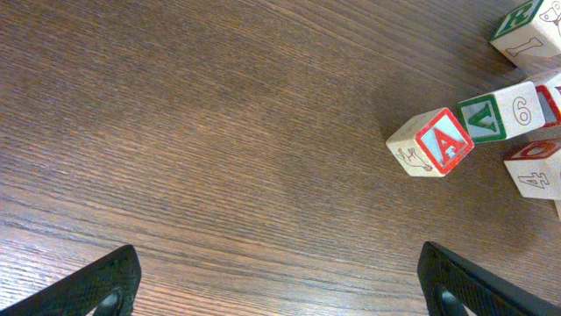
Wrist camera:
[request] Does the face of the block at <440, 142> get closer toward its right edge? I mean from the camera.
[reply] No
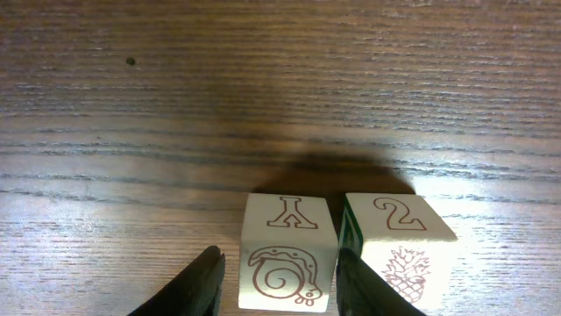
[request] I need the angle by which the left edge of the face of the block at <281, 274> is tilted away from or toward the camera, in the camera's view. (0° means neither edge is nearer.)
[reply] Toward the camera by 2°
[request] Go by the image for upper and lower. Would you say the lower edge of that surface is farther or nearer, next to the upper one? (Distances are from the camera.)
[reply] Farther
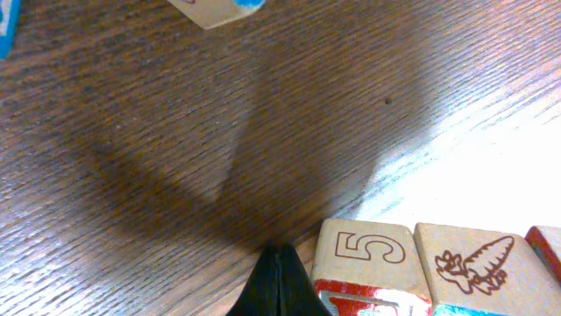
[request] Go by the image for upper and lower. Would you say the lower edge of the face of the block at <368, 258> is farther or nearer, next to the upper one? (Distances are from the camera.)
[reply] Nearer
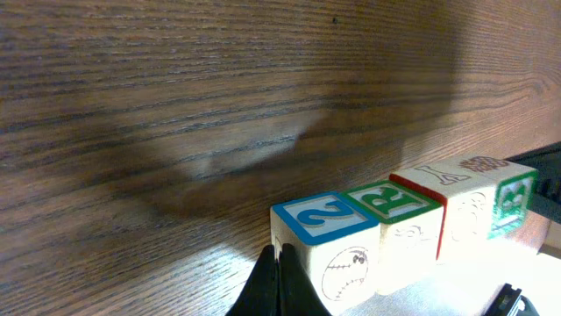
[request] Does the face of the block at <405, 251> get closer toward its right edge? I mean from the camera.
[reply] No
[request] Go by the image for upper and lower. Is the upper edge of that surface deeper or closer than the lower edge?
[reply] Closer
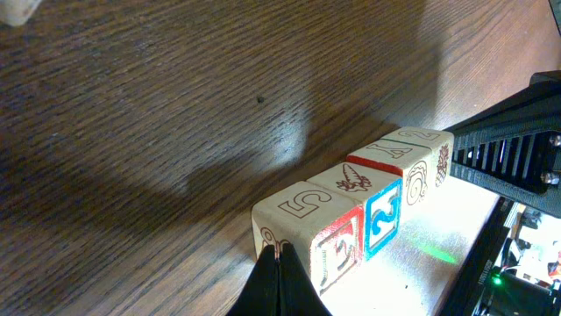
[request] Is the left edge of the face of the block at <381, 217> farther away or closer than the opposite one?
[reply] Closer
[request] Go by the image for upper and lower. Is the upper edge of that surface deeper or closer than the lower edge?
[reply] Closer
